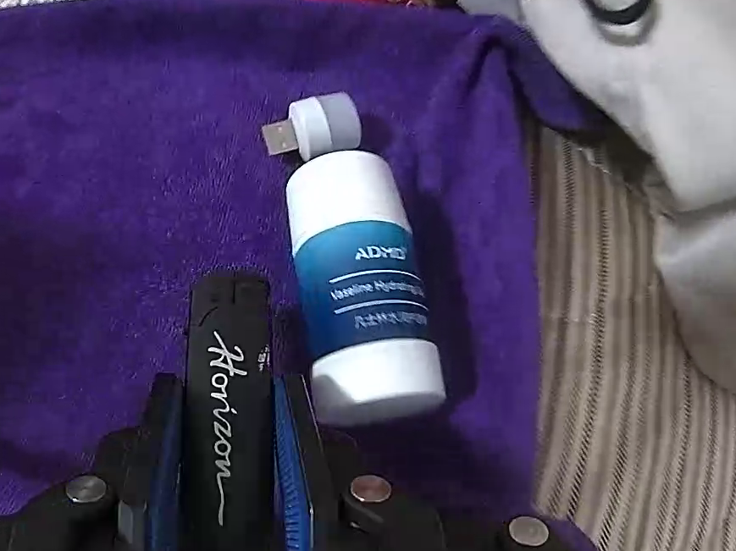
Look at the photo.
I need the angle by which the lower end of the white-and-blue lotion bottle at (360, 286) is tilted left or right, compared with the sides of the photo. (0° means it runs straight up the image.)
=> Right by 10 degrees
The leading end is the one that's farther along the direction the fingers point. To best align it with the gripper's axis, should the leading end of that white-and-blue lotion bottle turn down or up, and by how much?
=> Turn it down by 47 degrees
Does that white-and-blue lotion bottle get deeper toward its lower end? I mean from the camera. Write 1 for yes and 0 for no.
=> 0
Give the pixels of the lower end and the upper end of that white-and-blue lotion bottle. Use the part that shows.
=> (381, 422) and (334, 150)
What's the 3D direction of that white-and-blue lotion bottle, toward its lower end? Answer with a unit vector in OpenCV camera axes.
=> (0.17, 0.89, -0.42)
